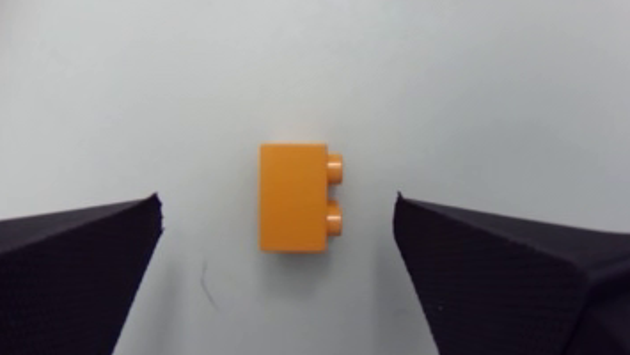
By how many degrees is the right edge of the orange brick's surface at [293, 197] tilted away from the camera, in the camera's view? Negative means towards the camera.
-3

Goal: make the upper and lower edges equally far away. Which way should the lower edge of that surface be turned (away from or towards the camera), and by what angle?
turn it towards the camera by 8°

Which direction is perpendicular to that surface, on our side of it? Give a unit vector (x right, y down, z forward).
[0.00, 0.08, -1.00]

